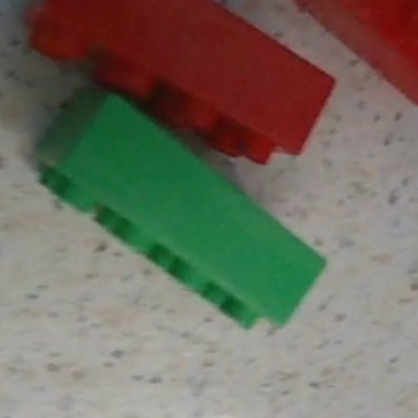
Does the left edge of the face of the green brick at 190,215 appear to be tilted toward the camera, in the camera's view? Yes.
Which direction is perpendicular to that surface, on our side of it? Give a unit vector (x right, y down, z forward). [0.37, 0.13, -0.92]
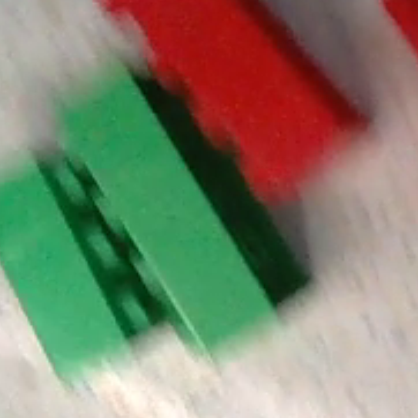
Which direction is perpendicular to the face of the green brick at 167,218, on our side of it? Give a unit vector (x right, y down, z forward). [-0.32, 0.06, -0.94]
